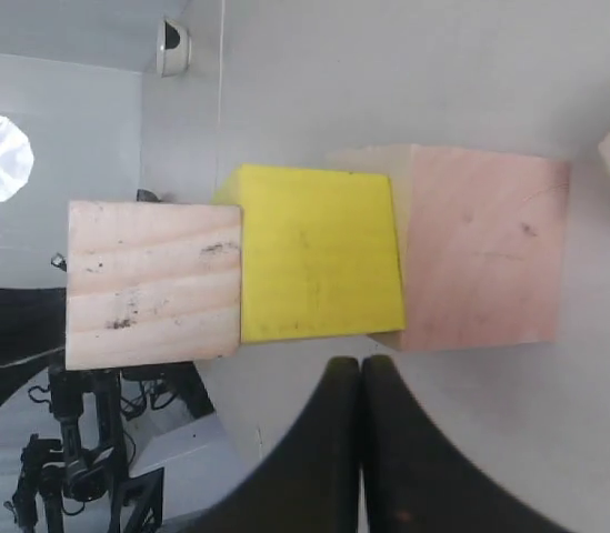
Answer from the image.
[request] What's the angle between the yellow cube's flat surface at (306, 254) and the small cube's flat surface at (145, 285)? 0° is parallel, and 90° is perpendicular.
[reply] 5 degrees.
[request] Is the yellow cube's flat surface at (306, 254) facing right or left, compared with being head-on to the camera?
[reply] Right.
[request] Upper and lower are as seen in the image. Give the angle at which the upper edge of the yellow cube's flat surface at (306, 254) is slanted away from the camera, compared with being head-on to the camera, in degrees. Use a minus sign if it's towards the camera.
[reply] -4
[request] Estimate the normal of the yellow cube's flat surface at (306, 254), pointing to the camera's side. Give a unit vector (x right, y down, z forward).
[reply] (0.34, 0.08, -0.94)
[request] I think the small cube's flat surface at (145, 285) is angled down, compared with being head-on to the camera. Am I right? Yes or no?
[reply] Yes.
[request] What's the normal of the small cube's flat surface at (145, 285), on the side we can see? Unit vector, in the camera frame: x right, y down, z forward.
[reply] (0.35, 0.17, -0.92)
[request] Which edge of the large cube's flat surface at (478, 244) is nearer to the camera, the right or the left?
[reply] Left.
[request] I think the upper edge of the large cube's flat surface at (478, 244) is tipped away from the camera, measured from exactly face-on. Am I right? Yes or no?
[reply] No.
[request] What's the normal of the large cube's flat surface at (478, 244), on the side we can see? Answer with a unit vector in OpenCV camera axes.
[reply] (0.37, 0.15, -0.91)
